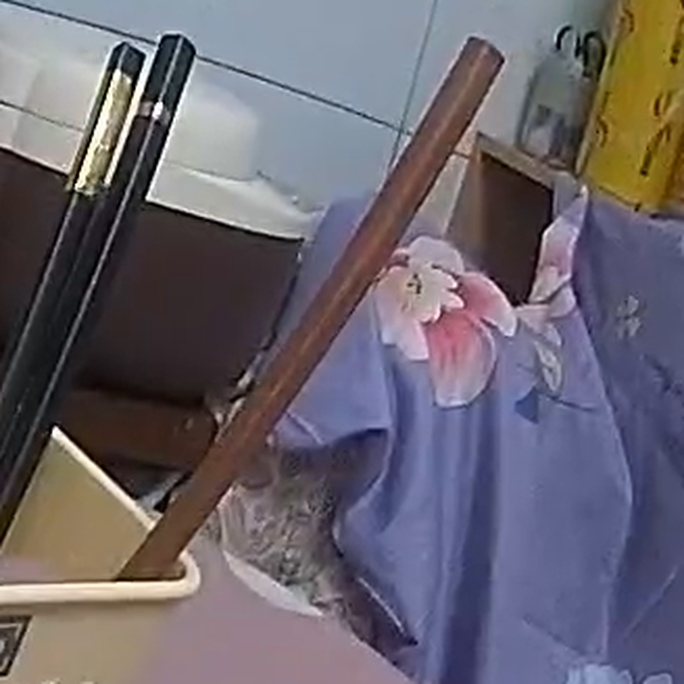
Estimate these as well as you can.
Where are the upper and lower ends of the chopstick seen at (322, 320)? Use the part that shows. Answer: (489, 44) and (131, 585)
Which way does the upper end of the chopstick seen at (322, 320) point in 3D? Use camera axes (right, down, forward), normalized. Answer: (0.59, -0.80, 0.13)
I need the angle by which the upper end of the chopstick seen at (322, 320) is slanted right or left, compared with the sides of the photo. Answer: 33° right
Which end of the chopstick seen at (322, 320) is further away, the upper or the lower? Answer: upper
